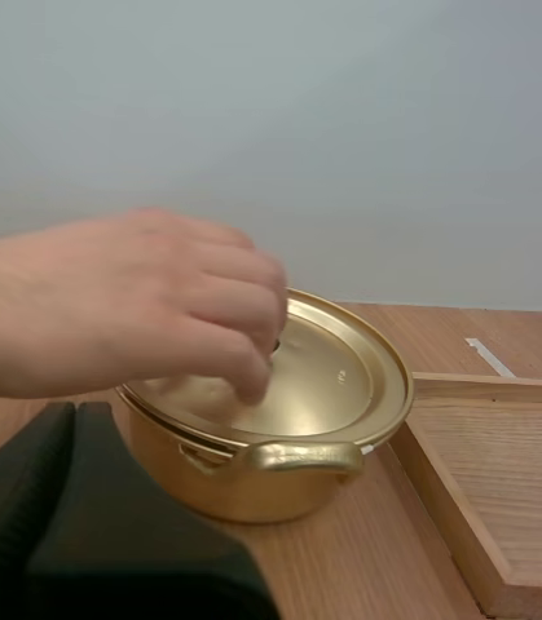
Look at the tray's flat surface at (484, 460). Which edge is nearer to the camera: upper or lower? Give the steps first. Normal (right, down, forward): [0.17, -0.87, -0.47]
Result: Lower
